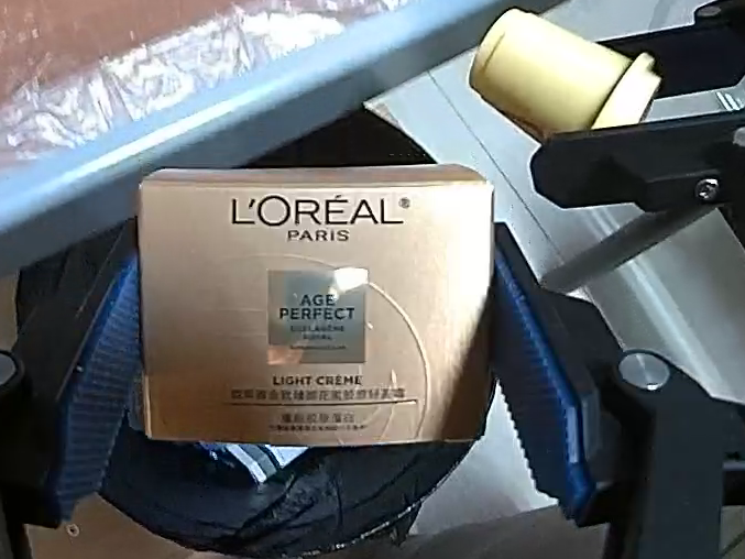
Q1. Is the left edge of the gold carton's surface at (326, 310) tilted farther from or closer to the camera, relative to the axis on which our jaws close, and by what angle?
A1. Closer to the camera by 1°.

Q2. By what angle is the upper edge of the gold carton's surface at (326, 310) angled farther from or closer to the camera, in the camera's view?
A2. Closer to the camera by 5°.

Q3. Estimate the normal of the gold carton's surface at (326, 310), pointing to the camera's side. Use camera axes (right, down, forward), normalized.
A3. [0.11, 0.04, -0.99]

